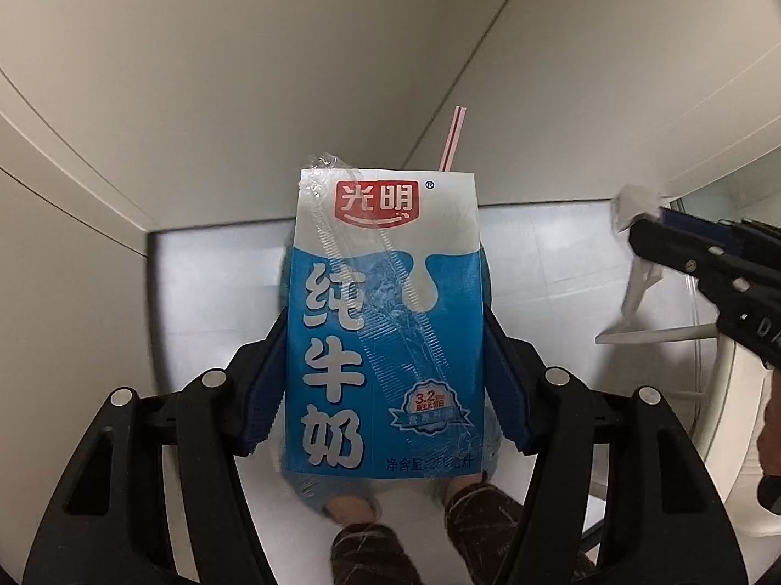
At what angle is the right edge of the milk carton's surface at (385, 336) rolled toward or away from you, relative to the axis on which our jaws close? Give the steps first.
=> Normal (right, down, forward): (0.05, -0.16, -0.99)
Line between the fingertips: (1.00, 0.00, 0.03)
Result: 1 degree away from me.
